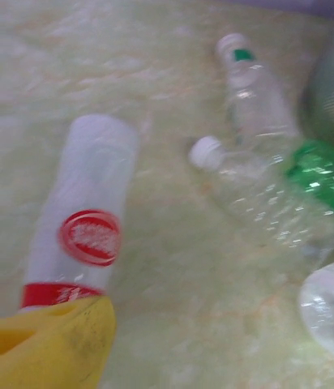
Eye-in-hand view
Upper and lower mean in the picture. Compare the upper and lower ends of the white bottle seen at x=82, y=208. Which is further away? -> The upper end.
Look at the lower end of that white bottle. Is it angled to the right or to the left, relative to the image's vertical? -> To the left.
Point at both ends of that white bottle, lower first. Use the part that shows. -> x=59, y=309 and x=105, y=115
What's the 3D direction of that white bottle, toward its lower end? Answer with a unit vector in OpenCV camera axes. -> x=-0.07, y=0.85, z=-0.52
